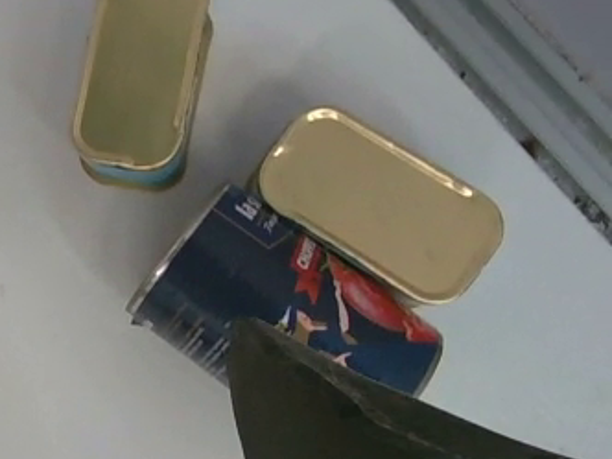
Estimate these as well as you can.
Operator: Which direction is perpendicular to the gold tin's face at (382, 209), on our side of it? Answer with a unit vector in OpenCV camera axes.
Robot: (0.14, -0.10, -0.99)
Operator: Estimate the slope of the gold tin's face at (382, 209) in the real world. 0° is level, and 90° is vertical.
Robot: 1 deg
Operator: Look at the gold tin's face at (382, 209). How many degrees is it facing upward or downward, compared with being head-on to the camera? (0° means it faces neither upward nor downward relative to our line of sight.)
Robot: 8 deg upward
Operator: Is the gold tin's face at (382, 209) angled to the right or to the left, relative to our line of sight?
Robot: to the right
